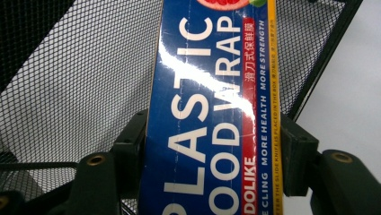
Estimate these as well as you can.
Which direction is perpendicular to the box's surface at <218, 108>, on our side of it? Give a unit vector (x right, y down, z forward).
x=-0.09, y=-0.19, z=-0.98
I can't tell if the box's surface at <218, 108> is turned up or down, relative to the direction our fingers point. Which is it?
Up.
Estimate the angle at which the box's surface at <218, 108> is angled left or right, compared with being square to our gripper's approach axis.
6 degrees left.
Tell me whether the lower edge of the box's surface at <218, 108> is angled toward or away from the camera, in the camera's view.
Toward.
